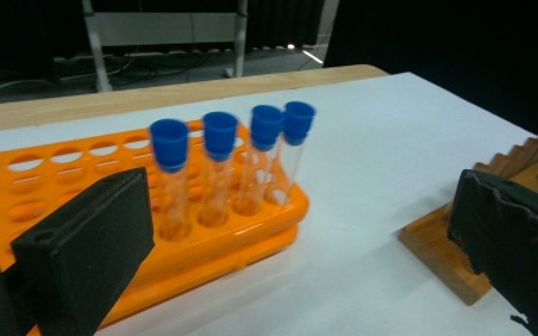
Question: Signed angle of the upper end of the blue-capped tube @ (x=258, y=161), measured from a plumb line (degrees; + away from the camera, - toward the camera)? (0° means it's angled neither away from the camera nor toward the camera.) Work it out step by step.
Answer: Ends: upper (x=269, y=106); lower (x=246, y=215)
Axis, lower to upper (right, down, forward): [0.17, -0.69, -0.70]
Up: [0.14, -0.77, -0.62]
Result: -6

